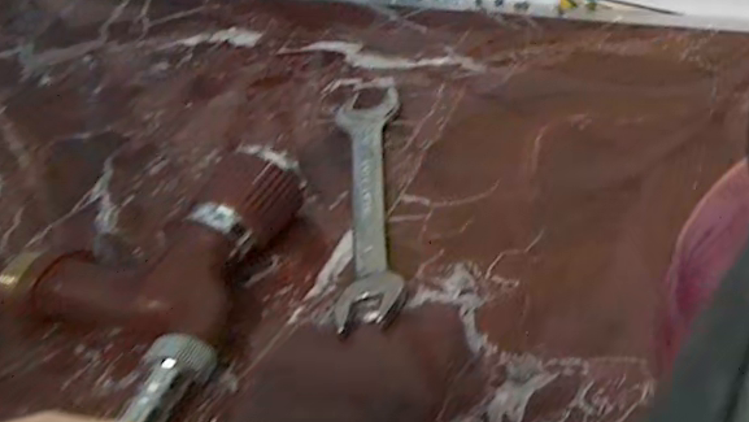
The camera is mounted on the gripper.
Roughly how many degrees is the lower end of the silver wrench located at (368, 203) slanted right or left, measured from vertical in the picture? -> Right by 3°
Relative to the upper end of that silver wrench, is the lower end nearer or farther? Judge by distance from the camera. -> Nearer
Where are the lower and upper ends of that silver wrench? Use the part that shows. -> (374, 328) and (363, 87)
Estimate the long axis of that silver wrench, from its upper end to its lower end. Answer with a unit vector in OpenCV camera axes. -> (0.11, 0.65, -0.76)
